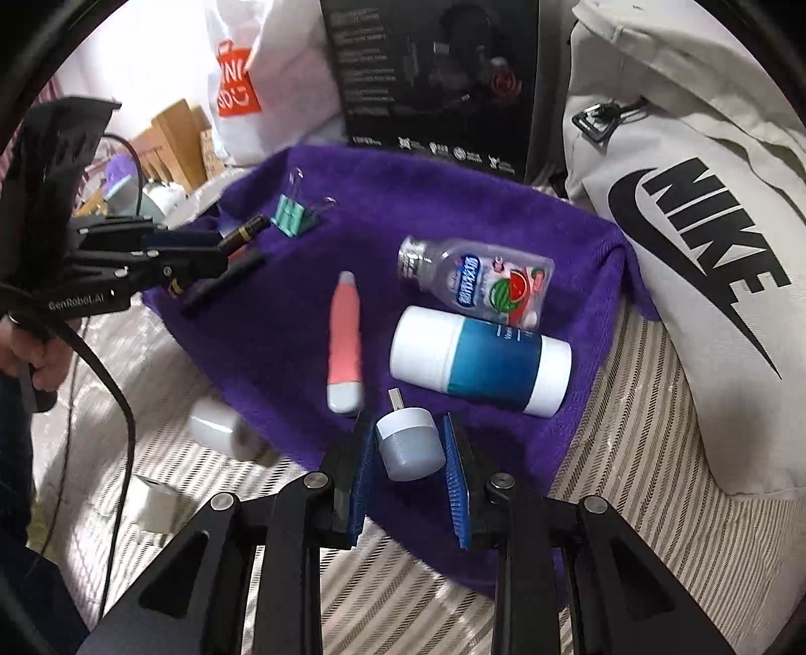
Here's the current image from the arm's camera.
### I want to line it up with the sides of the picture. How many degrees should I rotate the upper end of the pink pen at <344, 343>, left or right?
0 degrees

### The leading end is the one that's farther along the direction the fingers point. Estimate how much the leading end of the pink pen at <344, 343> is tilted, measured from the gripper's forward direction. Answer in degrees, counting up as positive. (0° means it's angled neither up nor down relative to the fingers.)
44

